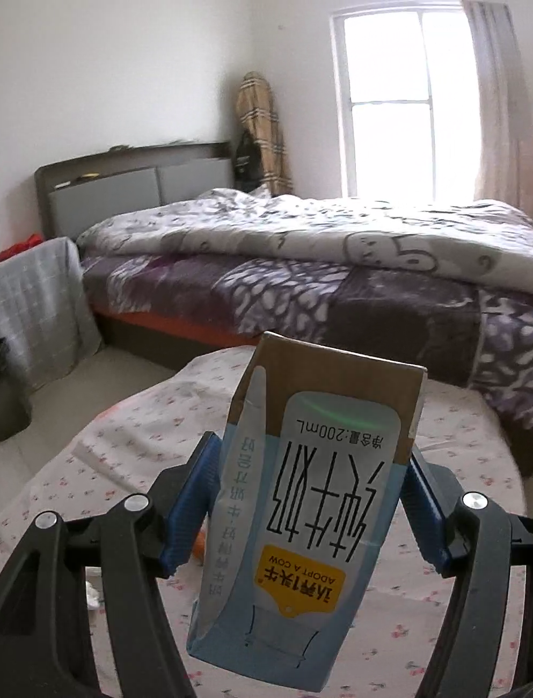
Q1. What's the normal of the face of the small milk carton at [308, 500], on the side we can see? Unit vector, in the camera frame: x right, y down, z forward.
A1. [-0.24, -0.32, -0.91]

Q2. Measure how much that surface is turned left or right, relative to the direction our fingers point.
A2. left by 9 degrees

